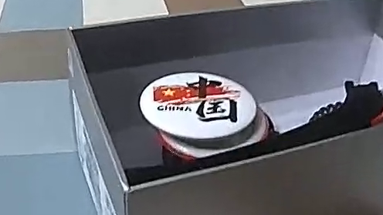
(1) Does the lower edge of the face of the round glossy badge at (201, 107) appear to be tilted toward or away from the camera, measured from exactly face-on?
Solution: Toward.
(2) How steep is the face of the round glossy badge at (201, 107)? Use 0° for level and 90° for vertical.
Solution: 1°.
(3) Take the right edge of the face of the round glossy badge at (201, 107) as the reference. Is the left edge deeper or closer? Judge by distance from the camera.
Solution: Closer.
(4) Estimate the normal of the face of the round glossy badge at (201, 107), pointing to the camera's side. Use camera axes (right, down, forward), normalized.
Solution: [0.08, -0.78, -0.62]
